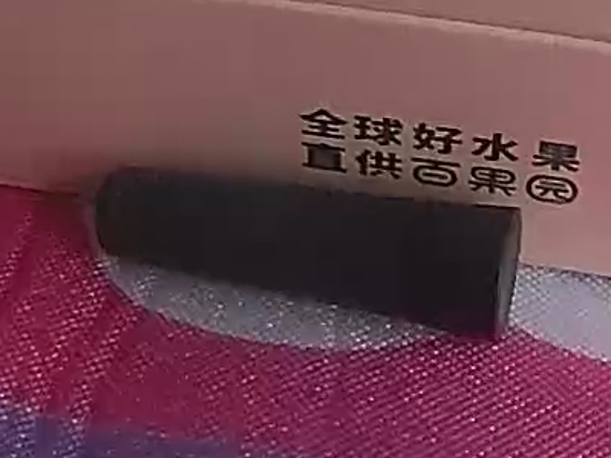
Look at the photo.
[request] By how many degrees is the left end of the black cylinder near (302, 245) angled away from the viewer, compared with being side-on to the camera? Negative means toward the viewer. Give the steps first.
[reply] Ends: left (88, 207); right (516, 284)
Axis, right to left (right, down, forward): [-0.94, -0.17, 0.30]
Result: 18
